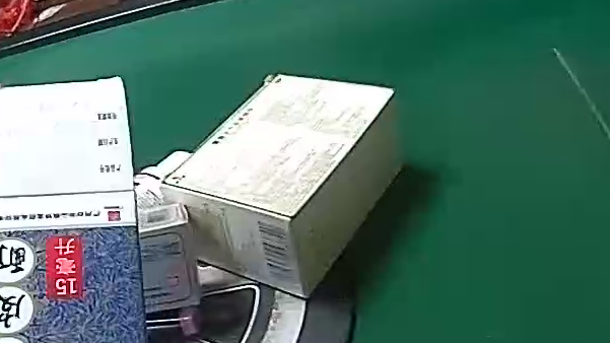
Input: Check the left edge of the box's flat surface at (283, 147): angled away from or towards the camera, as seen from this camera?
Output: Away
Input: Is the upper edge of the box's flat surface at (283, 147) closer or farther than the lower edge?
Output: Farther
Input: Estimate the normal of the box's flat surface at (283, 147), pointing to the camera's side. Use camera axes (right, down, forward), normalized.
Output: [-0.17, -0.80, -0.57]
